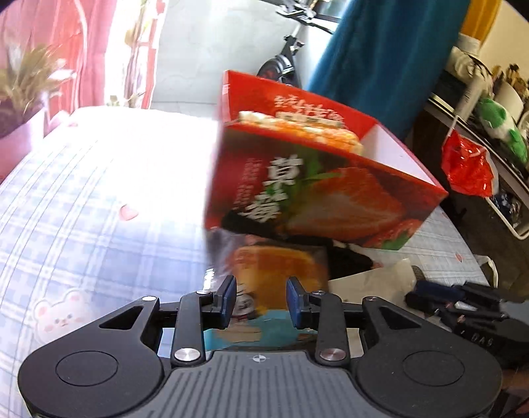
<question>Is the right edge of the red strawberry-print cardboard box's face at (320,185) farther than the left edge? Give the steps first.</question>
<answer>Normal (right, down, forward): [0.13, 0.68, -0.72]
Result: yes</answer>
